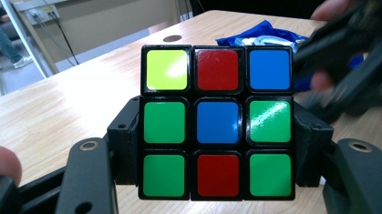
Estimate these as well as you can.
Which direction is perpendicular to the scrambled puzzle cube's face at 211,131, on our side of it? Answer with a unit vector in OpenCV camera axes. (-0.03, -0.07, -1.00)
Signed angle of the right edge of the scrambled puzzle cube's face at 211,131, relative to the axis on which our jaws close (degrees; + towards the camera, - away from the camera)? 2
